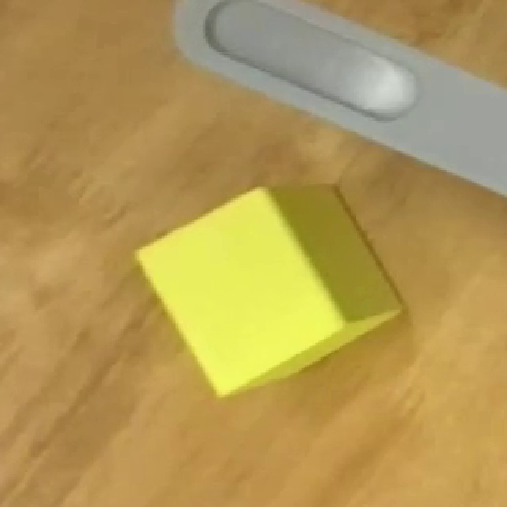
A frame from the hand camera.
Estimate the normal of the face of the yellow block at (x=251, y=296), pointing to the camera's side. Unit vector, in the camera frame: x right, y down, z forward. (-0.37, -0.02, -0.93)
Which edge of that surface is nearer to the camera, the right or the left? the right edge
